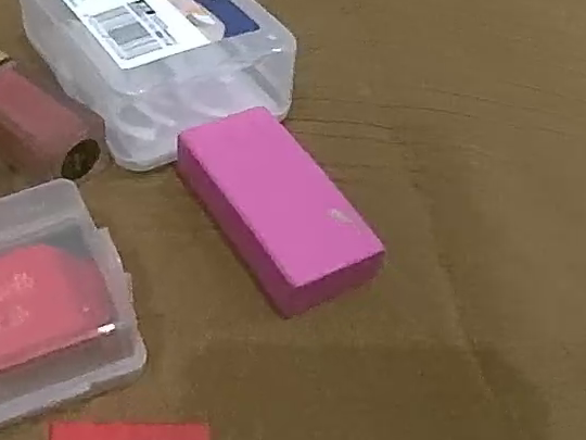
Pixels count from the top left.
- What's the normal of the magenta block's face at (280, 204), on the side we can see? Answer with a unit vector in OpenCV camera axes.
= [0.17, -0.59, -0.79]
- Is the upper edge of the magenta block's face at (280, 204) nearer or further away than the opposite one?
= Further away.
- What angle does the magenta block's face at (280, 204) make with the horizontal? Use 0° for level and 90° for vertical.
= 4 deg.
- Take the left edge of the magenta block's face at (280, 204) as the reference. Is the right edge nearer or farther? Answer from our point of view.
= Farther.
